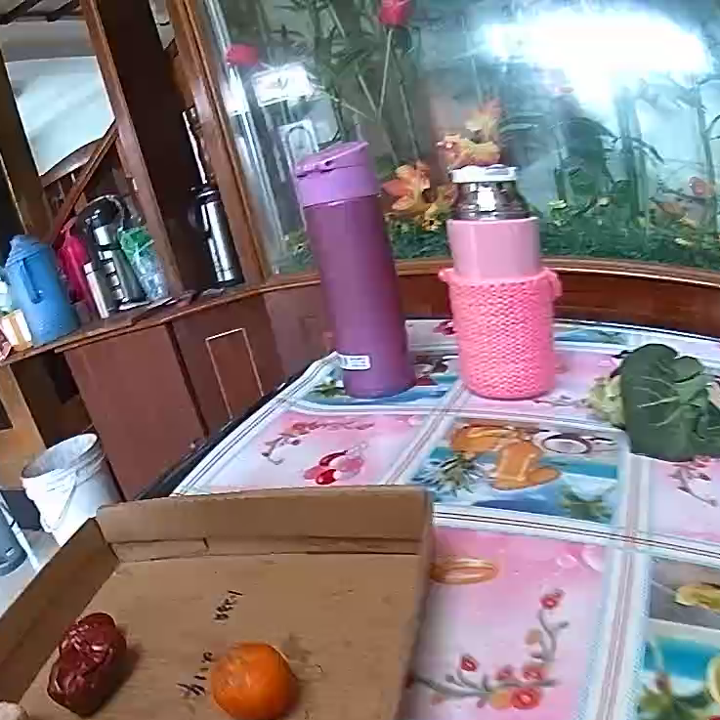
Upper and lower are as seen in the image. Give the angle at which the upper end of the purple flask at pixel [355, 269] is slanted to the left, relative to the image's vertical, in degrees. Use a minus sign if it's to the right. 13
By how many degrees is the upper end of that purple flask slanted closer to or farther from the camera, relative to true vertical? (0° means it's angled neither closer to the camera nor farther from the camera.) 1 deg farther.
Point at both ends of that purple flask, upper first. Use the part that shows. [325, 144] and [383, 397]
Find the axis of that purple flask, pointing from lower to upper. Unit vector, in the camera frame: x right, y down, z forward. [-0.19, -0.94, -0.27]
